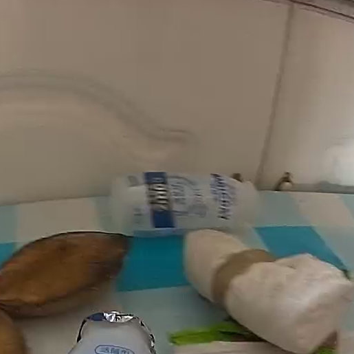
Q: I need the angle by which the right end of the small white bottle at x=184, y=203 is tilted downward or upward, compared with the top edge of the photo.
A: down by 2°
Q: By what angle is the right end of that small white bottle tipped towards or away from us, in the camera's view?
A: away by 20°
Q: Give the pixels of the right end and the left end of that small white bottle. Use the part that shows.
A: x=258, y=207 and x=110, y=201
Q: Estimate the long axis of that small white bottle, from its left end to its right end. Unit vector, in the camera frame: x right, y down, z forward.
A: [0.95, 0.04, 0.31]
